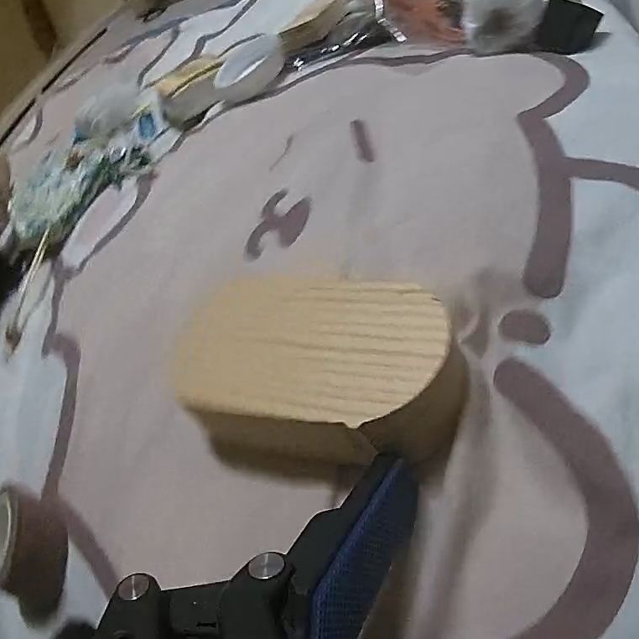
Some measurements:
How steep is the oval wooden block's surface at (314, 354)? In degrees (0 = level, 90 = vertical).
1°
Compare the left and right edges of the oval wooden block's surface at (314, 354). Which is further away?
the left edge
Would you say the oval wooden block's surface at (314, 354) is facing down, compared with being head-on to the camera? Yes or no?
no
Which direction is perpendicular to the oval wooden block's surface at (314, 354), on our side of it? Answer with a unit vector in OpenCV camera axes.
(-0.41, -0.61, -0.67)
